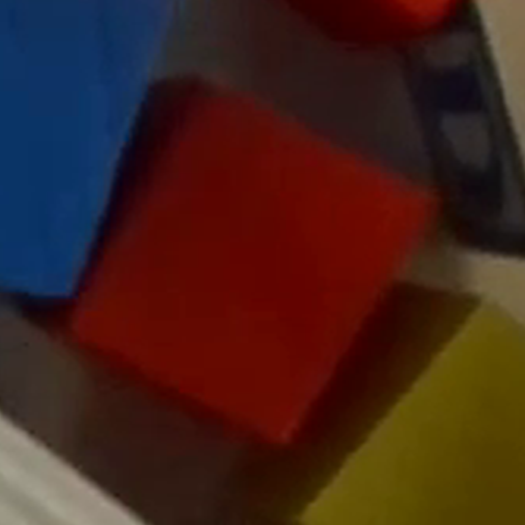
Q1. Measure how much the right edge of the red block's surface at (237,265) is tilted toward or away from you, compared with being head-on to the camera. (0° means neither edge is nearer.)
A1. Away by 14°.

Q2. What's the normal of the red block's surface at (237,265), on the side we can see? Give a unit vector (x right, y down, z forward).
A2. (0.25, 0.16, -0.96)

